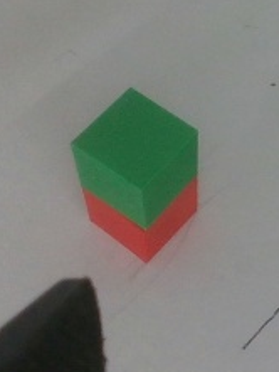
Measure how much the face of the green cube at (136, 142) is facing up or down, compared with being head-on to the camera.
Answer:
26° up.
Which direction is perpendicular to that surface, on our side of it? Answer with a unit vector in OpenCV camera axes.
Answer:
(-0.04, -0.39, -0.92)
